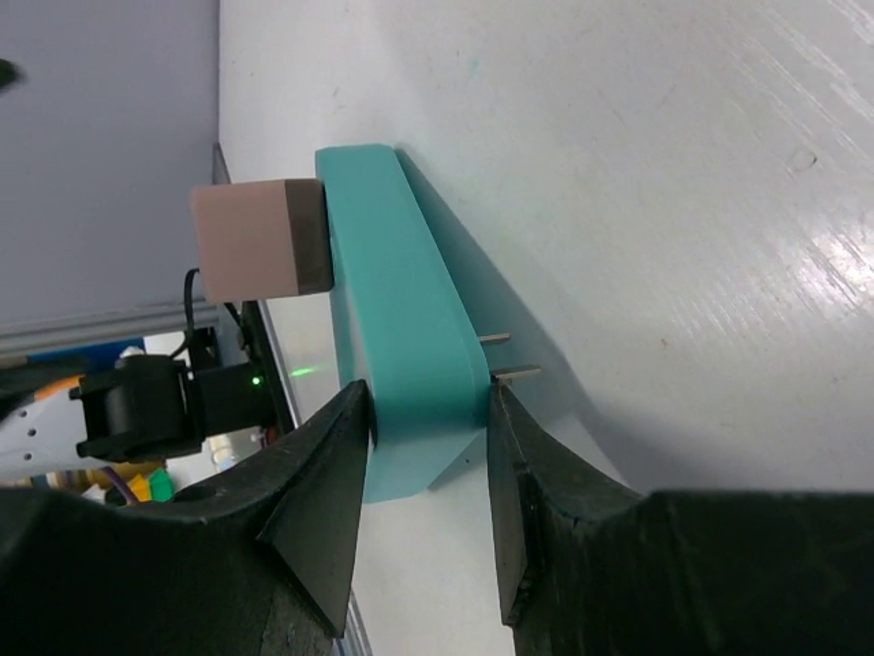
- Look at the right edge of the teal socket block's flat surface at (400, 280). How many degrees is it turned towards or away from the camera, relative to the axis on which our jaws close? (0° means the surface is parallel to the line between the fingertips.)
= 7 degrees away
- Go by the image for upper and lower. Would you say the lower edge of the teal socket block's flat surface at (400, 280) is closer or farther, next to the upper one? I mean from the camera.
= closer
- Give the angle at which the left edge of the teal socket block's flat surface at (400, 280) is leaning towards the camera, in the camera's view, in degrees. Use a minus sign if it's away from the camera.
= 4
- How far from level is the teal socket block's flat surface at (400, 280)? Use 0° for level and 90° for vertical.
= 82 degrees
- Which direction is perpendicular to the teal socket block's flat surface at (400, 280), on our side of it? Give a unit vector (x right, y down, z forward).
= [0.09, -0.68, -0.73]
